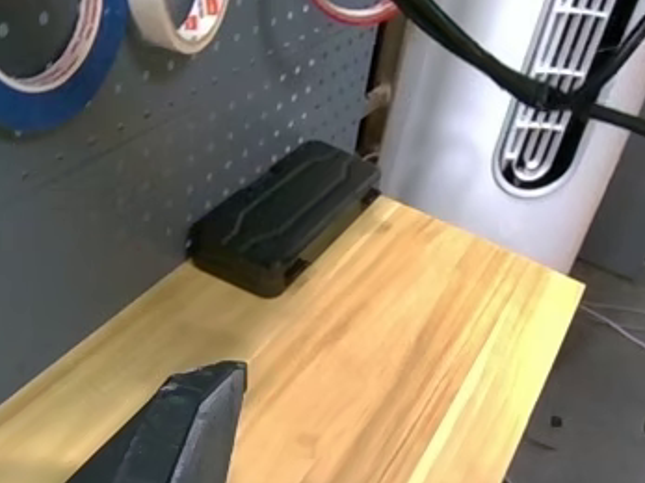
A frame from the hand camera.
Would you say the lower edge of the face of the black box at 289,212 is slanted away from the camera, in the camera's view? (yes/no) No
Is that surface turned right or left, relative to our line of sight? Right
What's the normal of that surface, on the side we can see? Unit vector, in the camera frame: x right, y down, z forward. x=0.19, y=-0.78, z=-0.59
